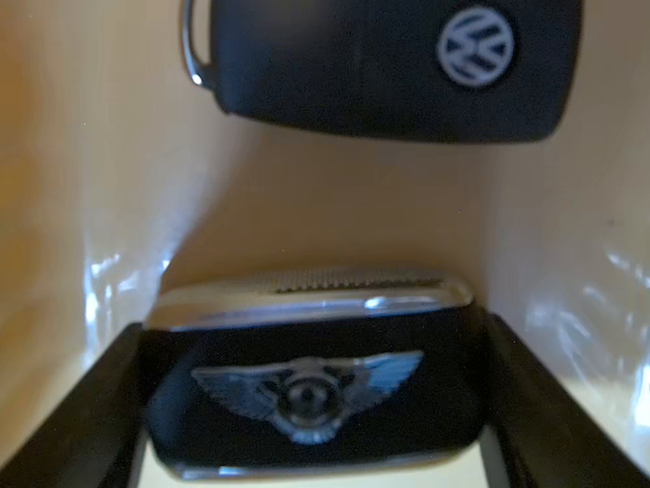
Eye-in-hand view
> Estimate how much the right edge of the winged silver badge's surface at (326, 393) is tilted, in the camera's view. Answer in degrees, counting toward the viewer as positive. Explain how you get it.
Normal (right, down, forward): [0.06, 0.30, -0.95]
Result: -4
